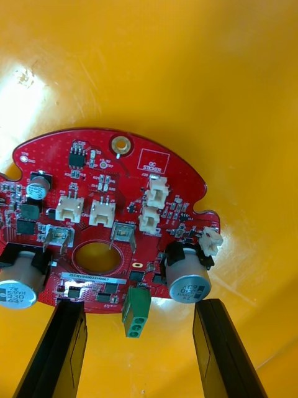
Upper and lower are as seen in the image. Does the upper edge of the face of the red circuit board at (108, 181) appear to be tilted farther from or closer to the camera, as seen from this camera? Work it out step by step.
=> Normal (right, down, forward): x=0.08, y=0.52, z=-0.85
Result: Closer to the camera
